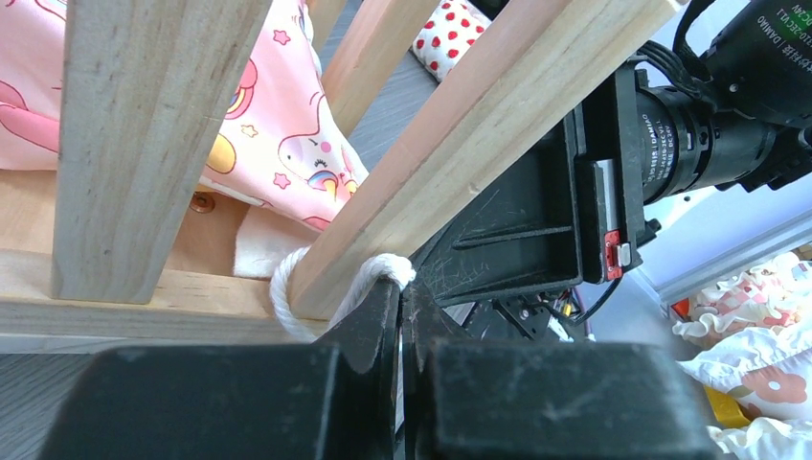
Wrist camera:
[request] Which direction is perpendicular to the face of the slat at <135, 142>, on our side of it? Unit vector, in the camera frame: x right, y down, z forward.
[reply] [0.17, 0.80, -0.57]
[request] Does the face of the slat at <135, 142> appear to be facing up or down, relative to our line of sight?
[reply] down
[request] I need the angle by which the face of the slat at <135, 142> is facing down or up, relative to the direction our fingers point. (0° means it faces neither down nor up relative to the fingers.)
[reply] down by 5°
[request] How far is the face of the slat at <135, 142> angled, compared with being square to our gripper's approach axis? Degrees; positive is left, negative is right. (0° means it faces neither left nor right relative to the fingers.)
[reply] -10
